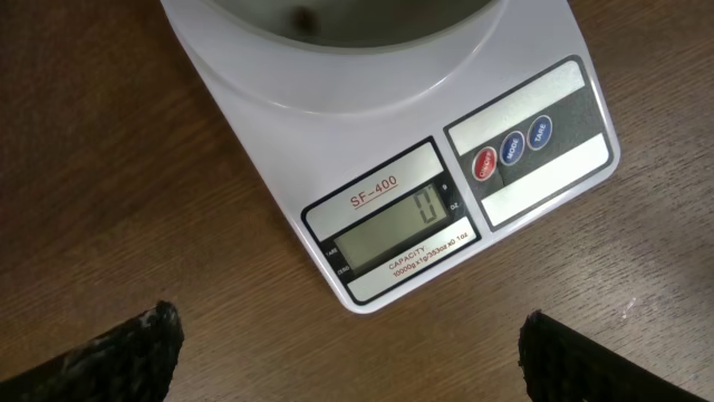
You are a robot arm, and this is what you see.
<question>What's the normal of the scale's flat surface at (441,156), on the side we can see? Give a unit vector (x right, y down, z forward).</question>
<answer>x=0.10, y=0.21, z=-0.97</answer>
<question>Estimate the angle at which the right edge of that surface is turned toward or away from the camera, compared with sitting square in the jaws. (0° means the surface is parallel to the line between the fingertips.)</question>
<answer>Away by 6 degrees.</answer>
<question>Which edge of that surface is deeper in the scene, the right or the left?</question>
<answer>Right.</answer>
